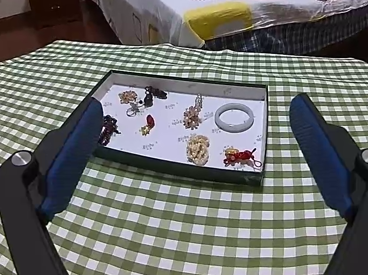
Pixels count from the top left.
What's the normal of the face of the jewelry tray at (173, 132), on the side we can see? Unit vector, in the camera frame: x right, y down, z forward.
(-0.07, -0.69, -0.73)
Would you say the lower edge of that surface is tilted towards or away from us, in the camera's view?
Towards
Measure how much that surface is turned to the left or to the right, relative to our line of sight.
7° left
